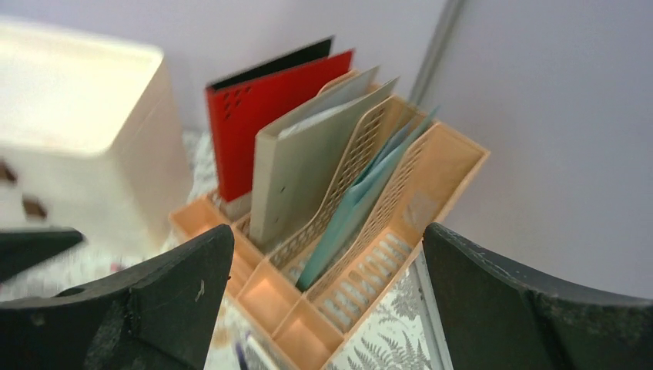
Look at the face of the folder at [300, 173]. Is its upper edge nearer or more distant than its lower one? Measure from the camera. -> nearer
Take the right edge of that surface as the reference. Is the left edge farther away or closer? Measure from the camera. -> closer
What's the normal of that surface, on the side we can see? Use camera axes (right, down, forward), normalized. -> x=0.67, y=0.65, z=-0.35
